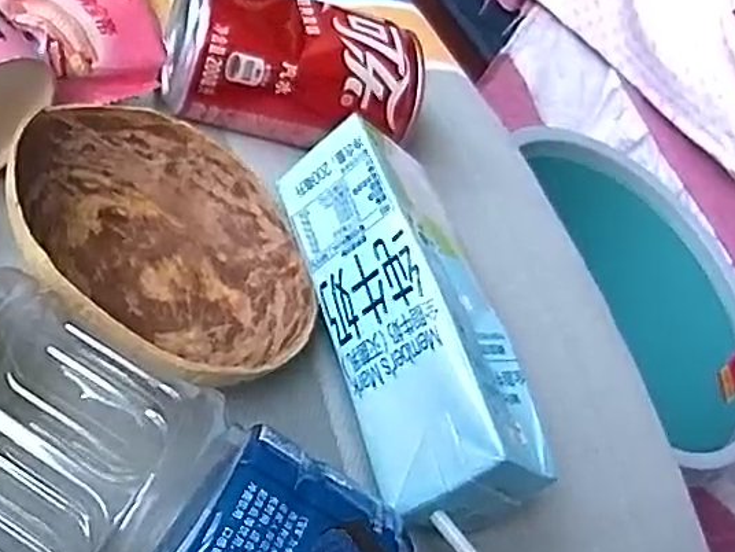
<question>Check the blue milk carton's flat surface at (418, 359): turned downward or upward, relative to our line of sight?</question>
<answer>upward</answer>
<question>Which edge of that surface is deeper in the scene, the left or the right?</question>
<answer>the left edge</answer>
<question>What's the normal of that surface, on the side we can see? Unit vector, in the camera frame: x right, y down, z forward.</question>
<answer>[-0.56, -0.26, -0.79]</answer>
